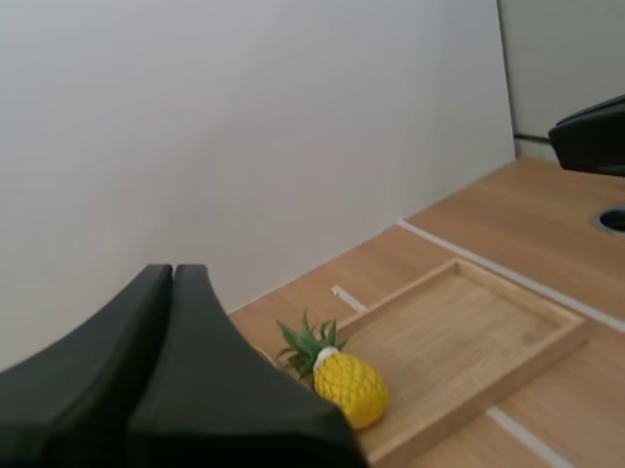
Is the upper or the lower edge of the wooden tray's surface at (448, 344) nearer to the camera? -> Lower.
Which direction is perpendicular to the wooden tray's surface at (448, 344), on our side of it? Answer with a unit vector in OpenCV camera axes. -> (-0.23, -0.84, -0.50)
